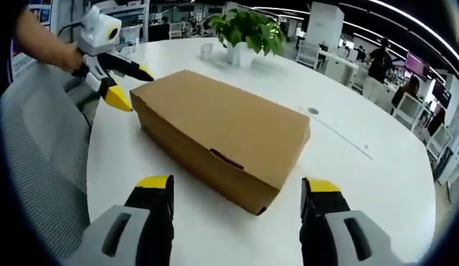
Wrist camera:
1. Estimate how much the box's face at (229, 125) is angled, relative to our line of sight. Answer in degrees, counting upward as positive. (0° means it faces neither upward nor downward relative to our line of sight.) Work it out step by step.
Normal (right, down, forward): (0.09, -0.75, -0.66)
Result: 51
